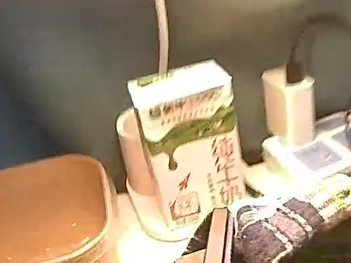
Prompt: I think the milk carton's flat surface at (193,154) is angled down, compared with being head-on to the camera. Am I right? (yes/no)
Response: Yes.

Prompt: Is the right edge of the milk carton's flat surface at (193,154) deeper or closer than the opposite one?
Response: Deeper.

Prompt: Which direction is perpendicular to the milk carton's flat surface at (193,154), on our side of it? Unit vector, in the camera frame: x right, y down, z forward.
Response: (0.24, 0.45, -0.86)

